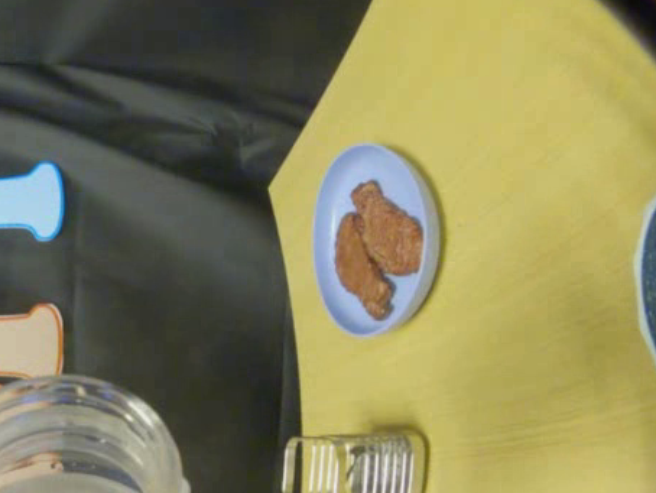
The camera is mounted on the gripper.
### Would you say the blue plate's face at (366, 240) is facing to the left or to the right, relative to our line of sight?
Left.

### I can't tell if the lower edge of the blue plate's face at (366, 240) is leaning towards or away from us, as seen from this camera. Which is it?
Towards.

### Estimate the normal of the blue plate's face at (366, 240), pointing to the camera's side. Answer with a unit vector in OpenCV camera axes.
[-0.86, -0.11, -0.49]

